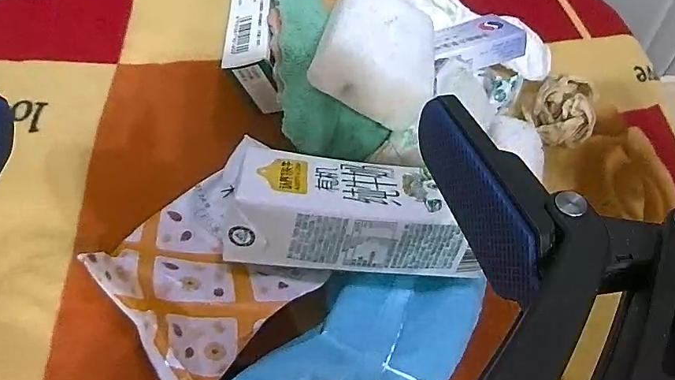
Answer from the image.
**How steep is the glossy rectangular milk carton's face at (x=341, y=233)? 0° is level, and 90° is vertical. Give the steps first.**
Normal (right, down, forward): [0.07, 0.45, -0.89]
Up: [0.18, -0.48, -0.86]
Result: 56°

